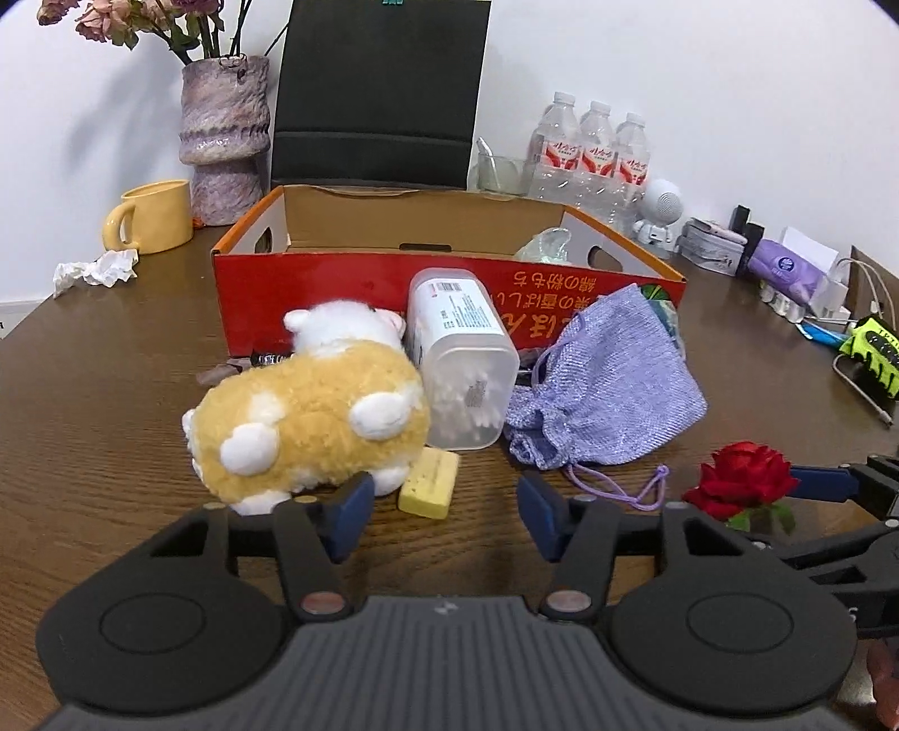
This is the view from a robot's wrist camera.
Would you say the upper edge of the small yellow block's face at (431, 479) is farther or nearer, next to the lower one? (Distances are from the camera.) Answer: Farther
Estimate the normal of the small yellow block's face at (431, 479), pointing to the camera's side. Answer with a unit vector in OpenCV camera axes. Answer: [0.19, -0.79, -0.58]
